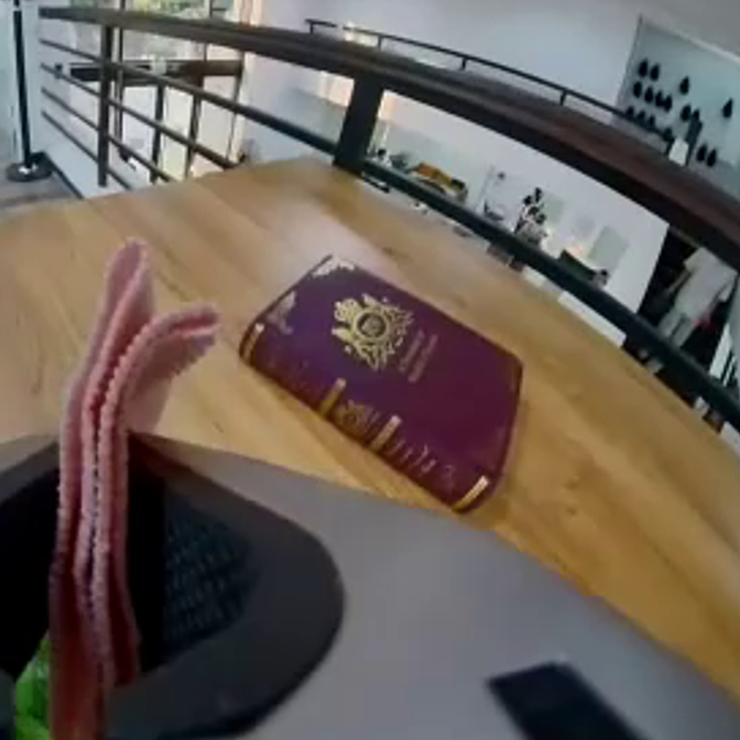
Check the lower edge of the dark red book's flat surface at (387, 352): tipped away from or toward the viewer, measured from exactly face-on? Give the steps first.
Normal (right, down, forward): [0.38, -0.63, -0.68]
Result: Toward.
